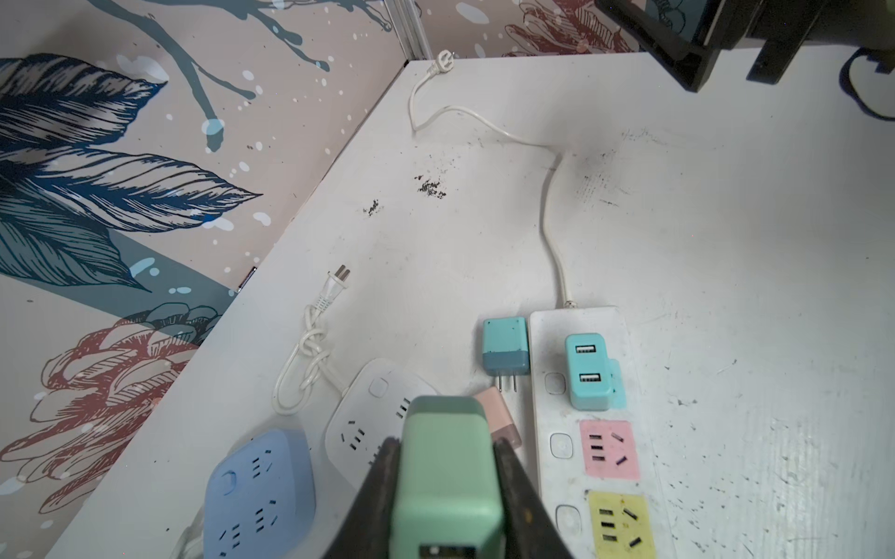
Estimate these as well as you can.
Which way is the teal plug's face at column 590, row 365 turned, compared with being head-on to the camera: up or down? Up
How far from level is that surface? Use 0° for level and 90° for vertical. 2°
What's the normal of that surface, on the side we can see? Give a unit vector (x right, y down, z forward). x=-0.33, y=-0.49, z=-0.81
